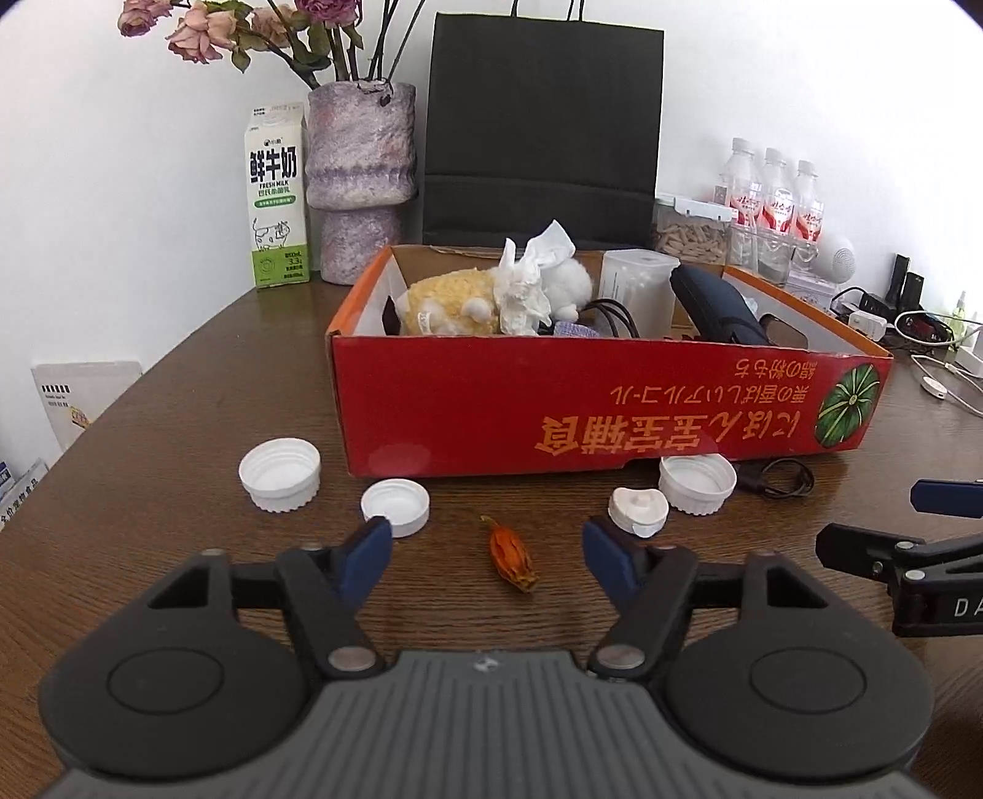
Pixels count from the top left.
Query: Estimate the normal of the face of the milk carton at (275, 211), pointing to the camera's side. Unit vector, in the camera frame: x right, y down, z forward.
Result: (0.25, 0.48, -0.84)
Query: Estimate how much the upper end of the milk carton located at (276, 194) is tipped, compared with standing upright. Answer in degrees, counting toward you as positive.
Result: -1
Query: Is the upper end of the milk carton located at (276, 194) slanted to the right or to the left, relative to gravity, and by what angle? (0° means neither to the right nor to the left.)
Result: 2 degrees to the right
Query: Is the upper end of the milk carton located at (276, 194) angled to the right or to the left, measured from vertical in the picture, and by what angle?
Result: 2 degrees to the left
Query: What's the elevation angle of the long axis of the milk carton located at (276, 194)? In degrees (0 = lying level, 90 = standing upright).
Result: 88 degrees
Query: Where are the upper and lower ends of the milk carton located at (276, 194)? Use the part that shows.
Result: (276, 103) and (281, 285)
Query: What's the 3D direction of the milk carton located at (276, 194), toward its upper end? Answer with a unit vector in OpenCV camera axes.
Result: (0.06, -0.88, -0.47)
